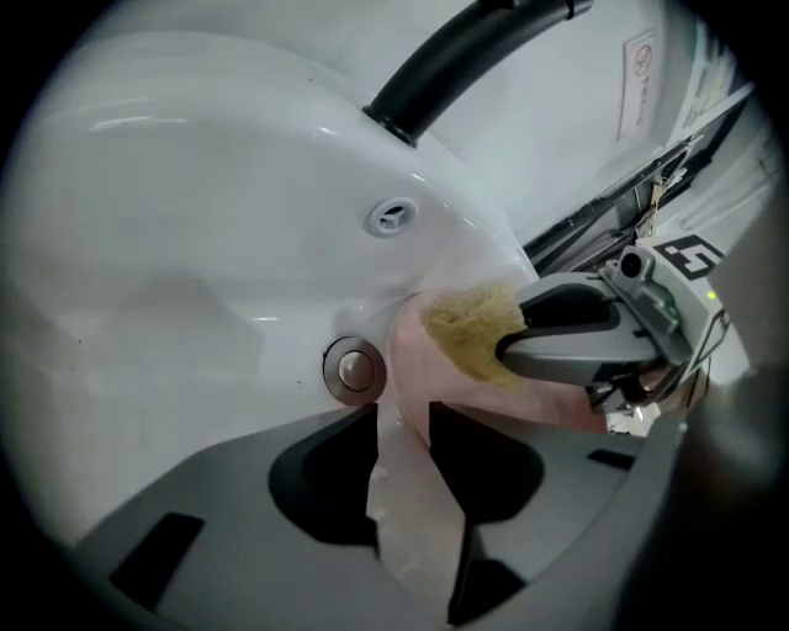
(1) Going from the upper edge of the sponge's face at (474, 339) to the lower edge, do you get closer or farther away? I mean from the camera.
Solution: farther away
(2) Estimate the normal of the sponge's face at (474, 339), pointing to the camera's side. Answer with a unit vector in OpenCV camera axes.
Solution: (-0.26, 0.49, -0.83)
